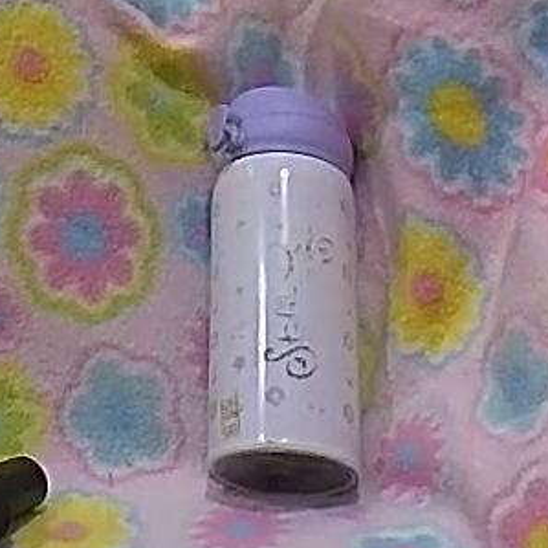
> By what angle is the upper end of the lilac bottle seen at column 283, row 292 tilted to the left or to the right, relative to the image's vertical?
1 deg left
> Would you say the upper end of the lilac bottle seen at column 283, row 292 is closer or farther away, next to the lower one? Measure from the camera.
farther away
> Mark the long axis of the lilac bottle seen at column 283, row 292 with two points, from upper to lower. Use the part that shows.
column 279, row 84 and column 283, row 502
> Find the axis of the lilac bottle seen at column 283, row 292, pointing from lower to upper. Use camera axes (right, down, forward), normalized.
(0.01, -0.88, 0.47)
